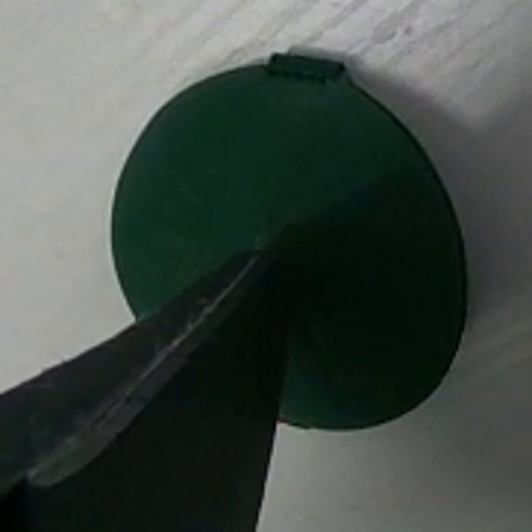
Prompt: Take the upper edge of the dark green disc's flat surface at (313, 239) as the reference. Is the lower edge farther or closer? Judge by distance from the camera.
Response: farther

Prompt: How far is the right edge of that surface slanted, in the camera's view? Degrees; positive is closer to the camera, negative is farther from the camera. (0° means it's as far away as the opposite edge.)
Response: 24

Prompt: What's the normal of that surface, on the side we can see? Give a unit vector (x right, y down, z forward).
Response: x=-0.41, y=0.32, z=-0.85

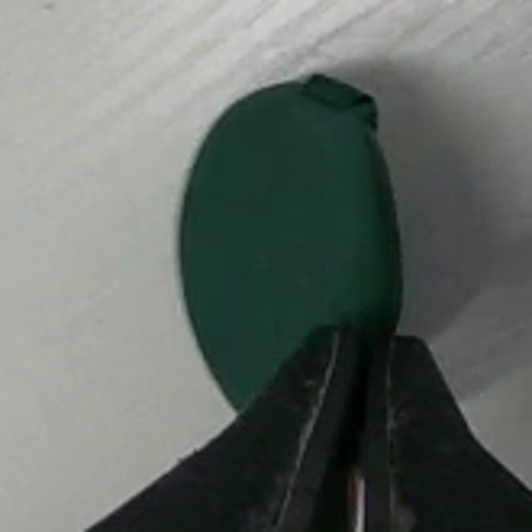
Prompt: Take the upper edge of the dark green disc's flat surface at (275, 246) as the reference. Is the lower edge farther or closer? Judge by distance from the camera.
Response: farther

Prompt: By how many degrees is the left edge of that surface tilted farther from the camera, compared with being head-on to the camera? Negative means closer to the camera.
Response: 47

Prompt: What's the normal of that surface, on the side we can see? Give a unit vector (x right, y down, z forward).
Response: x=-0.73, y=0.17, z=-0.67

